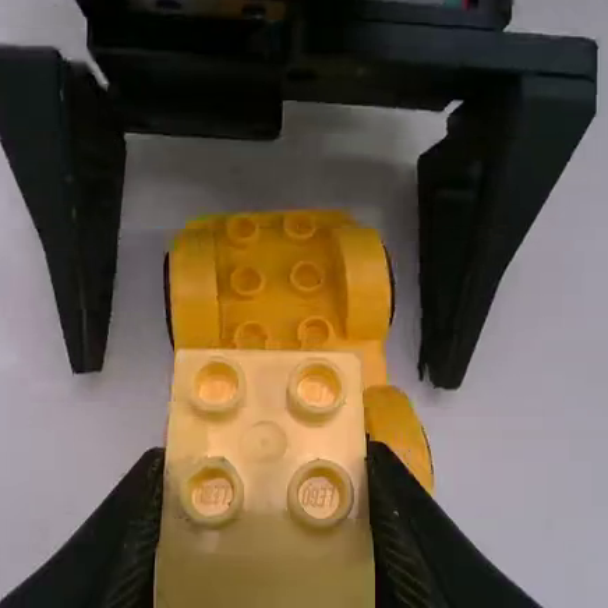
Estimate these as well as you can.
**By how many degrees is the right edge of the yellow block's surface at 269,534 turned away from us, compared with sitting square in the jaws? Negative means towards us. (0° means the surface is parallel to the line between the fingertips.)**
0

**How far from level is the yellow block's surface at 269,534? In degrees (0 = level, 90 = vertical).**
5 degrees

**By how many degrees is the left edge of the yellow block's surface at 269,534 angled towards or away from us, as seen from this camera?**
0 degrees

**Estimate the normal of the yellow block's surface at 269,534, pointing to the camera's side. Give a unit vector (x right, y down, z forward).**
(0.07, -0.36, -0.93)

